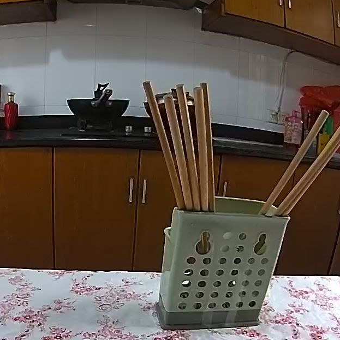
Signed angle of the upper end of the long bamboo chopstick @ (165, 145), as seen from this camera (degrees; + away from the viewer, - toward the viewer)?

-19

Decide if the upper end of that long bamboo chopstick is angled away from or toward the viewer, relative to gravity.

Toward the viewer.

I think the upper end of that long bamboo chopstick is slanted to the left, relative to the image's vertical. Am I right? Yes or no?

Yes.

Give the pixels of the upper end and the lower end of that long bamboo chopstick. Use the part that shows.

(145, 81) and (182, 209)

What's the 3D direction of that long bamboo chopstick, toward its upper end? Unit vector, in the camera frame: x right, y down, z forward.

x=-0.24, y=-0.89, z=-0.38

